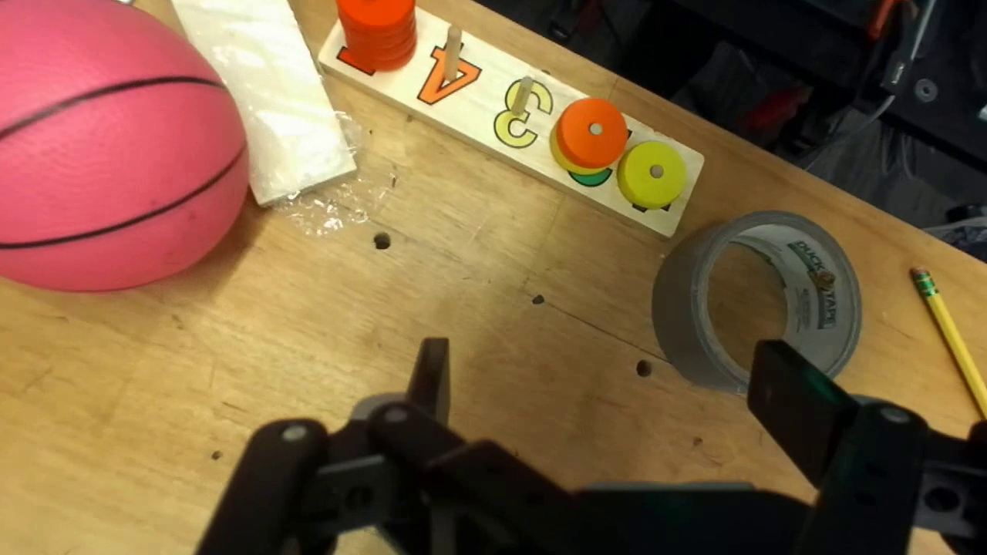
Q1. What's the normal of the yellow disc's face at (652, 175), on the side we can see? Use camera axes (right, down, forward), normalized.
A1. (0.14, -0.11, -0.98)

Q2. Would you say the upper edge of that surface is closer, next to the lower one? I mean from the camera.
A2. Nope

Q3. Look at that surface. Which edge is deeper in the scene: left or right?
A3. The right edge

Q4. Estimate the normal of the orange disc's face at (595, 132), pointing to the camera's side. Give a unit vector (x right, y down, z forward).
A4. (0.13, -0.06, -0.99)

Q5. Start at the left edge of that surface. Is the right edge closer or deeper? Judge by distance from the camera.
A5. Deeper

